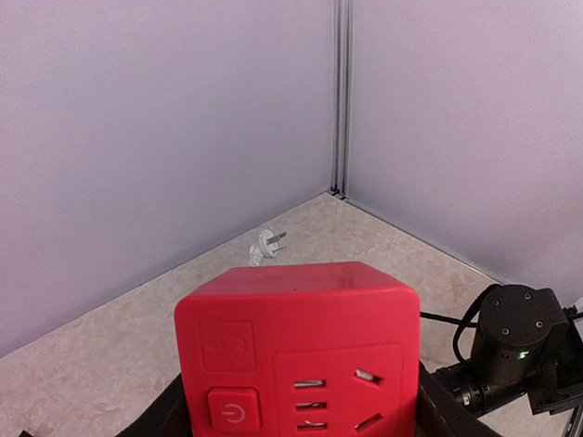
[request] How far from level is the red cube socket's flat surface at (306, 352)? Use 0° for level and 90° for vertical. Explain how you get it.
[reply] Normal (right, down, forward): x=0.01, y=-0.07, z=-1.00
Up: x=-0.03, y=-0.83, z=-0.56
Result: 52 degrees
